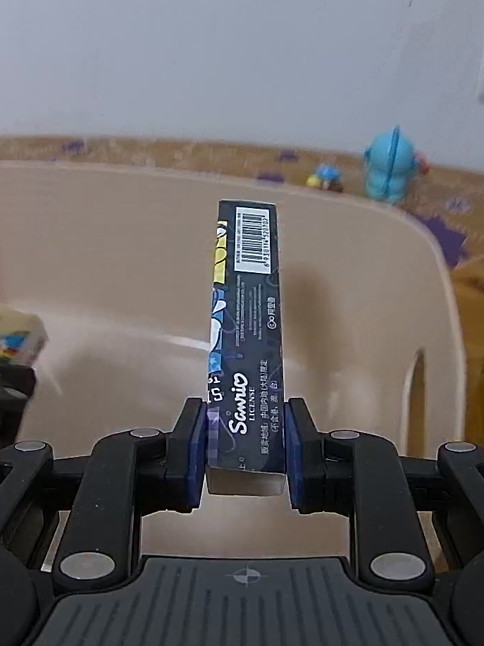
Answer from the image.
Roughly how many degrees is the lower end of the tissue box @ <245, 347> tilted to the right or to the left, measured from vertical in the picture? 1 deg to the left.
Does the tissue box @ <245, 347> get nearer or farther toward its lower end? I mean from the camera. Nearer.
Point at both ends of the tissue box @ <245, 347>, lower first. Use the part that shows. <244, 494> and <247, 200>
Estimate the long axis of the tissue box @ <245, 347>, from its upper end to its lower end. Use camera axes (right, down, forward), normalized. x=-0.01, y=0.80, z=-0.60
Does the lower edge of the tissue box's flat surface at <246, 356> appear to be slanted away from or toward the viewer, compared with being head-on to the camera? Toward the viewer.
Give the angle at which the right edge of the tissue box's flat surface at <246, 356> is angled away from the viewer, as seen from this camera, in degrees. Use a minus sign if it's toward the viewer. 5
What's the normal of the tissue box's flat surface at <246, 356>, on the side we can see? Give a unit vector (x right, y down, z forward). x=0.06, y=-0.60, z=-0.80
